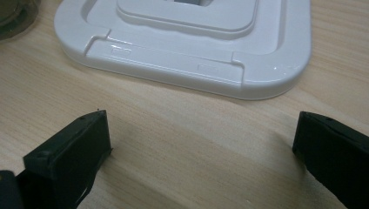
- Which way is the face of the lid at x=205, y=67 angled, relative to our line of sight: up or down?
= Up
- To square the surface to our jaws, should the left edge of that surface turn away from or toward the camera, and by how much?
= Turn it 1 degree toward the camera
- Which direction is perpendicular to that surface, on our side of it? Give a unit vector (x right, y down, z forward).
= x=-0.02, y=-0.44, z=-0.90
